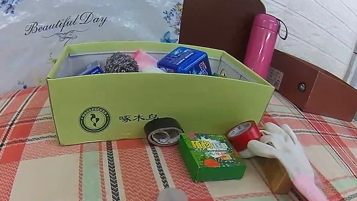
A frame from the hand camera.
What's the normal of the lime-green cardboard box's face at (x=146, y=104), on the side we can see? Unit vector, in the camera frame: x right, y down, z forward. (0.29, 0.48, -0.83)
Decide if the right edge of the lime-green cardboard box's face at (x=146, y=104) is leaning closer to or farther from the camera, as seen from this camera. farther
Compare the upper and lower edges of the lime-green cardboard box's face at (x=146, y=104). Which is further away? lower
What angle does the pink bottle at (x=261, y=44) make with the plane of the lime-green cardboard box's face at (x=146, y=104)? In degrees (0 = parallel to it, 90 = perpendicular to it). 16 deg
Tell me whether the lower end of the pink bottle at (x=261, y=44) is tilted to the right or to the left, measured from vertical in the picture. left
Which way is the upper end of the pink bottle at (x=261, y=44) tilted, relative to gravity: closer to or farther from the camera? farther
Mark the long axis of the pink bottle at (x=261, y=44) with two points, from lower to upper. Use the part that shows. (x=254, y=75) and (x=268, y=14)
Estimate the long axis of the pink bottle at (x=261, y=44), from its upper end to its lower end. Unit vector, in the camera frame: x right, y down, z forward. (-0.18, 0.97, 0.17)
